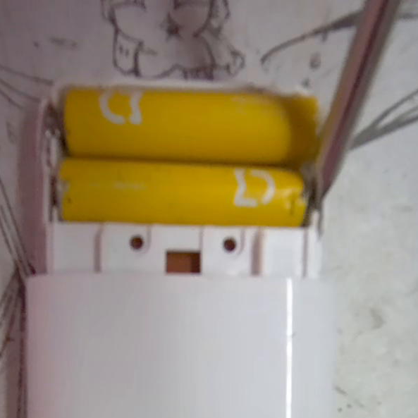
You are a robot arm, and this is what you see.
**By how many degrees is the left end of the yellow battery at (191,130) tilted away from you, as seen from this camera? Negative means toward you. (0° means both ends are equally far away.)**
-3

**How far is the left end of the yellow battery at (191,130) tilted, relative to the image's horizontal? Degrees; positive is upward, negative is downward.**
3

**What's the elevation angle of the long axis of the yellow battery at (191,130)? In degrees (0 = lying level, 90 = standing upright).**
2 deg

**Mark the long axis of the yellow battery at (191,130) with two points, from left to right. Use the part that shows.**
(63,122) and (318,137)

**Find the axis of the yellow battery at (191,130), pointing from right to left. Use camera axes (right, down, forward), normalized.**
(-0.99, -0.05, -0.10)

